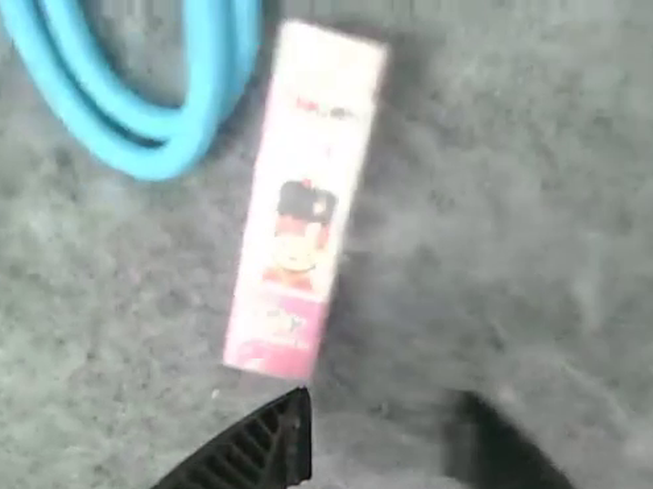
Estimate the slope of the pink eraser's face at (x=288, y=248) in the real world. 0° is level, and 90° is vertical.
2°.
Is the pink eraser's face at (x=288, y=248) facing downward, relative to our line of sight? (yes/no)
Yes.
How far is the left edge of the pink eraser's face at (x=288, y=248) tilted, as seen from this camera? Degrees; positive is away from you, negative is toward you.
6
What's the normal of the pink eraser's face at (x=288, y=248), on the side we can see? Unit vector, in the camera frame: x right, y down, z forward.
[-0.04, 0.22, -0.97]
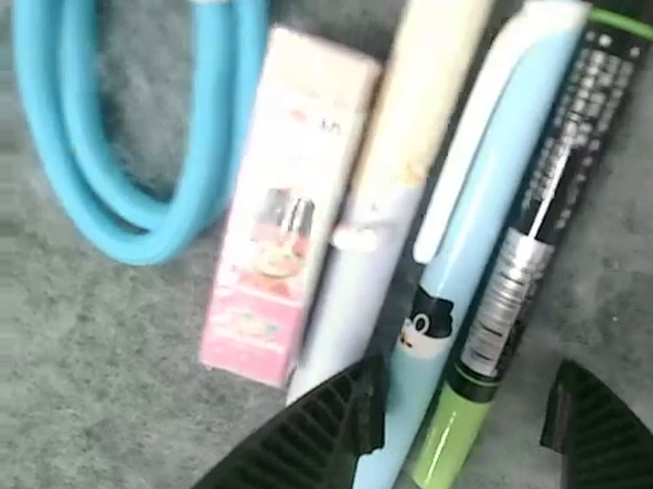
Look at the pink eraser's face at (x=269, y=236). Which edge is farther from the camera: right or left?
Left.
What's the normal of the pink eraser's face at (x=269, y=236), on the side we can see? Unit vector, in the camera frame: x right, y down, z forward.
[-0.14, 0.30, -0.94]
